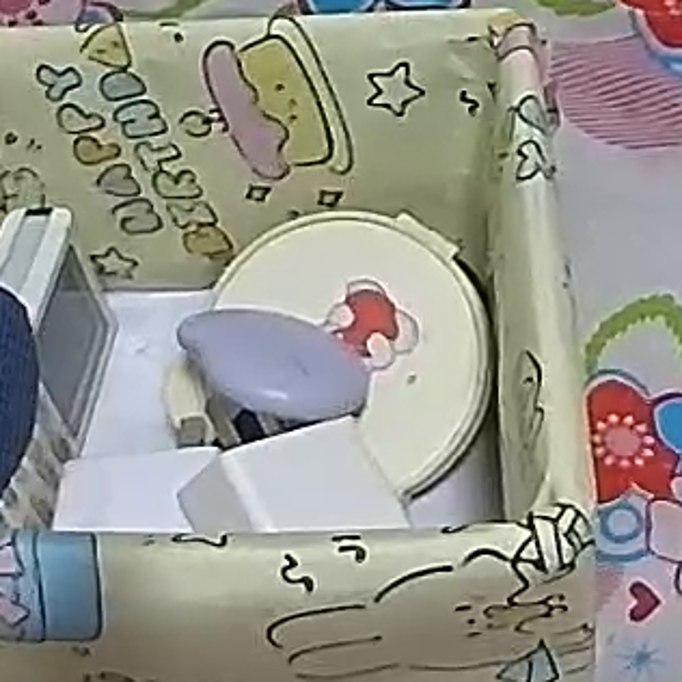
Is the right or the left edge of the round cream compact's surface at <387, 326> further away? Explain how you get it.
Normal (right, down, forward): [-0.27, -0.25, -0.93]
Result: left
